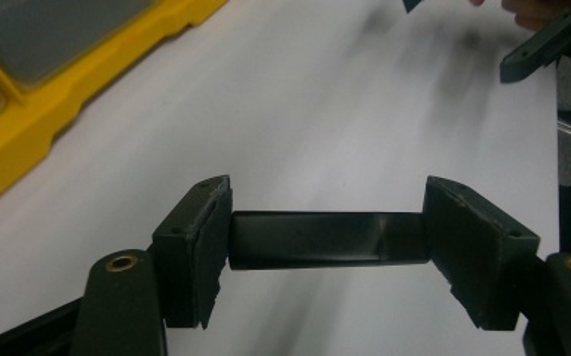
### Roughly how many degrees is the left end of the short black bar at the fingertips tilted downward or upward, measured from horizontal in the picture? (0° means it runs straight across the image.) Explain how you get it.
Ends: left <229, 241>; right <426, 239>
Result: Down by 1 degree

